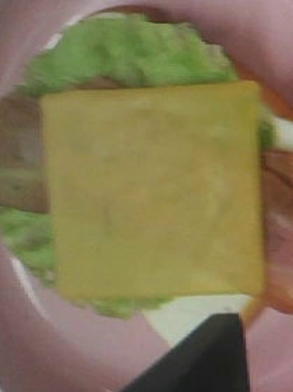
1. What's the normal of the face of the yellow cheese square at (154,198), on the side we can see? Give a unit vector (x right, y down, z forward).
x=-0.49, y=0.17, z=-0.86
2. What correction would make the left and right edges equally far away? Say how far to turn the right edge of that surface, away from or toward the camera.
turn it 29° away from the camera
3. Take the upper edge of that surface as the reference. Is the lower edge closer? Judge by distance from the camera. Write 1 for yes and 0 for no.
0
